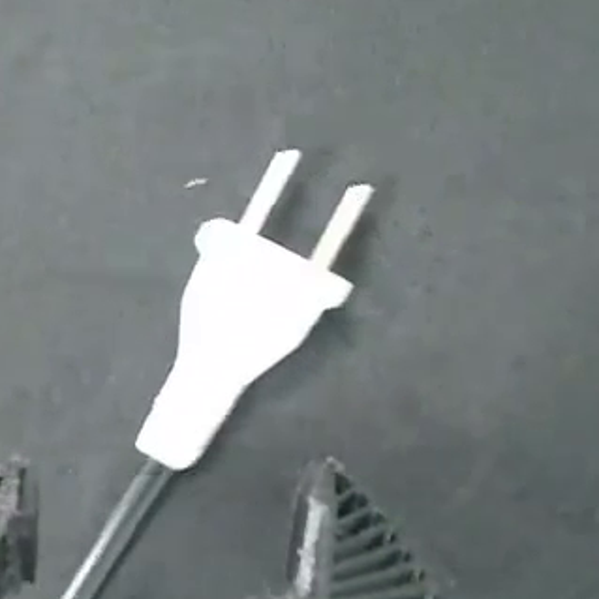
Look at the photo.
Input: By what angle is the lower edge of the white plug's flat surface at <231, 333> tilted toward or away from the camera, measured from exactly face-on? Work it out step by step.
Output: Normal (right, down, forward): [0.05, -0.08, -0.99]
Result: 3 deg toward
